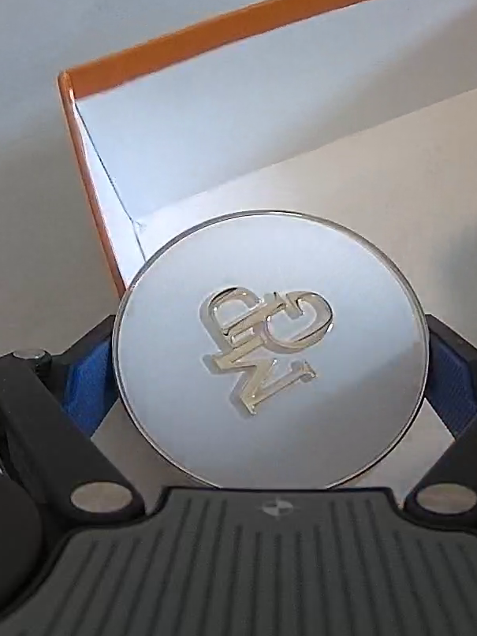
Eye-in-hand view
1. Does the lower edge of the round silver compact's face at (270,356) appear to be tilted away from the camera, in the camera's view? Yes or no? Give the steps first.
Normal (right, down, forward): [-0.01, -0.36, -0.93]
Result: no
